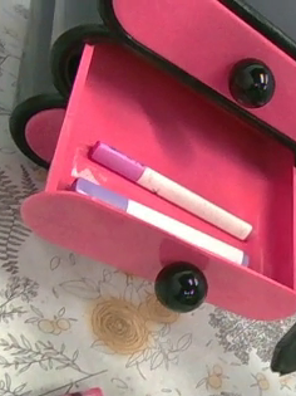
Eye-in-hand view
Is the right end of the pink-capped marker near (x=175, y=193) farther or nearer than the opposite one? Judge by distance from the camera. farther
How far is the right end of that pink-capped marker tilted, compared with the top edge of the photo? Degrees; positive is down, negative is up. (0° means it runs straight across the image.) 29
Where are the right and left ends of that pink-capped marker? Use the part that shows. (x=249, y=234) and (x=91, y=147)
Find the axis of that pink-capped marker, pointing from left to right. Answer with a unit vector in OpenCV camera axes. (0.85, 0.45, 0.27)
